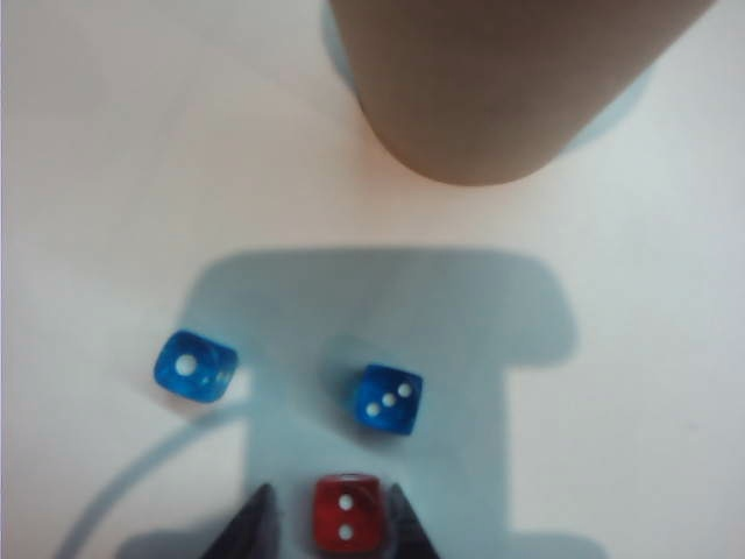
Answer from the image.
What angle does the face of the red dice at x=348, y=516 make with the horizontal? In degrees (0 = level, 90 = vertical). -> 7 degrees.
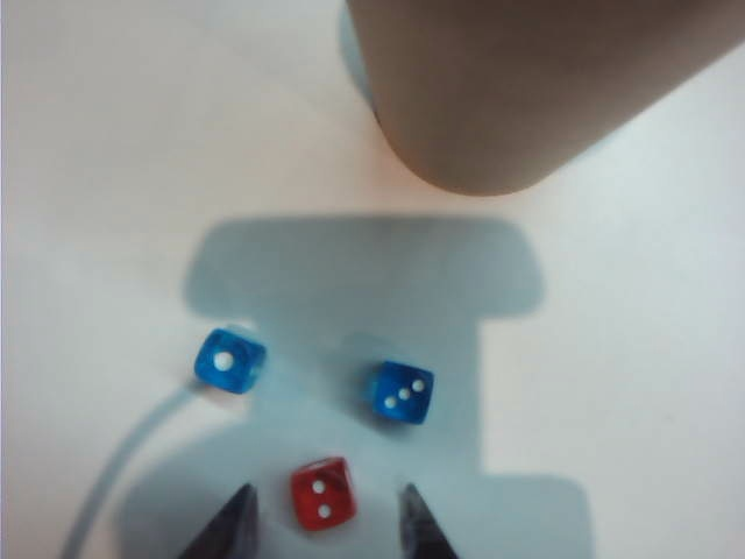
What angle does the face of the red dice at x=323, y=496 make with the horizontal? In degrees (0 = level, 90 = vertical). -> 3 degrees.
